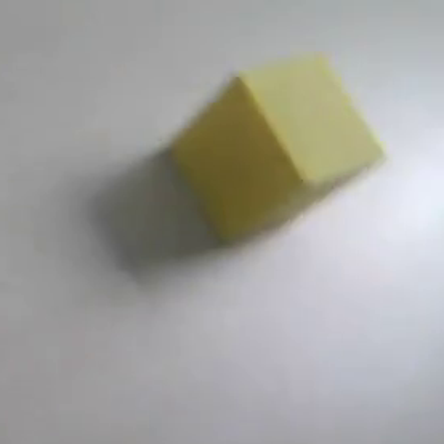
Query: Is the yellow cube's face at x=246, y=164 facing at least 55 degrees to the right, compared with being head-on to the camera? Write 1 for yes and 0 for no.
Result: 0
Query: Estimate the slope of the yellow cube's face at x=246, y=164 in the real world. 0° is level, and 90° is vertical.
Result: 83 degrees
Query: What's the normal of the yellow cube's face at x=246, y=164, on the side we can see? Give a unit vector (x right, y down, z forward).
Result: (-0.69, 0.31, -0.65)
